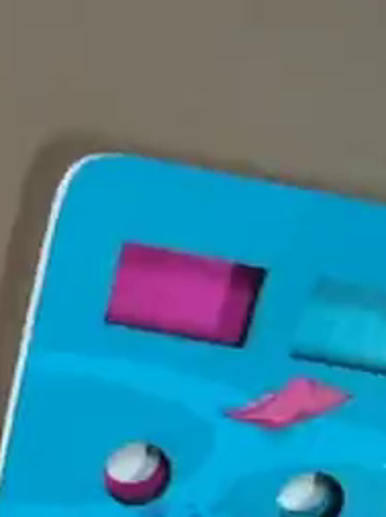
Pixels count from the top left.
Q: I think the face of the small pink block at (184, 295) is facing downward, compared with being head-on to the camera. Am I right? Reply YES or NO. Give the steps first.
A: Normal (right, down, forward): x=0.28, y=0.11, z=-0.95
Result: YES
